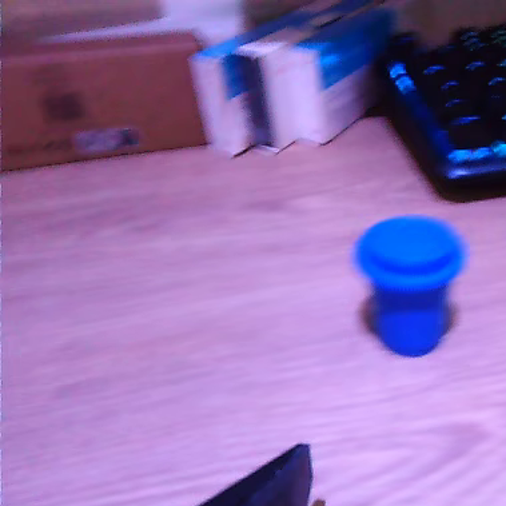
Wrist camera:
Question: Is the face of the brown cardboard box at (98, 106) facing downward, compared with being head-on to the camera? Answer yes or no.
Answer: yes

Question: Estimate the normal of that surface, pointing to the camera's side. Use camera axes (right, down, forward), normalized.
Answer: [0.16, 0.53, -0.83]

